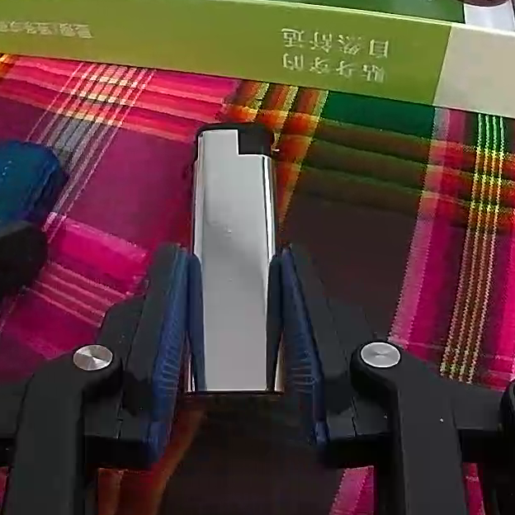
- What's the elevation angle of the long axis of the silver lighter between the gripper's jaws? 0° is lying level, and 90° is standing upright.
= 1 deg
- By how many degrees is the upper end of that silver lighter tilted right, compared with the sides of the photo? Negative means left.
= 0
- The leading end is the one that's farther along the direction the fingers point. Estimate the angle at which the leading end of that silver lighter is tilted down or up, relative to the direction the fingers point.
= 37 deg up
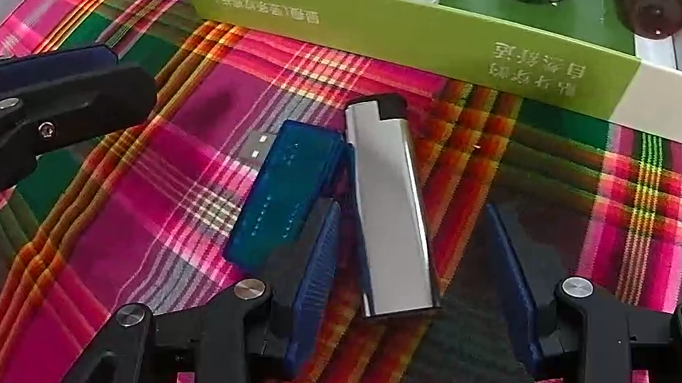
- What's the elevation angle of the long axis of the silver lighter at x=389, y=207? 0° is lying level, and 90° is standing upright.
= 1 deg
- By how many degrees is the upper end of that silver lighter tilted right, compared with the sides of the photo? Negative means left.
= -7
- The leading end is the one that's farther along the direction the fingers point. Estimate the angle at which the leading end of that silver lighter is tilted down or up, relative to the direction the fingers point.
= 38 deg up
